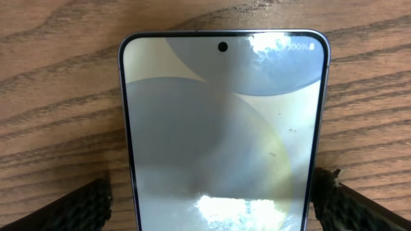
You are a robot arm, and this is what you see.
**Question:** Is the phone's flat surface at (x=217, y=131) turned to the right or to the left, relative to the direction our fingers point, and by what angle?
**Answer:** Left by 1°.

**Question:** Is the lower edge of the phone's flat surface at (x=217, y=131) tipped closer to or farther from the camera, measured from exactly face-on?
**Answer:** Farther.

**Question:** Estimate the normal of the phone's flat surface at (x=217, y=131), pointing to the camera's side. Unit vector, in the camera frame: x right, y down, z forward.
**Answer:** (-0.01, 0.27, -0.96)

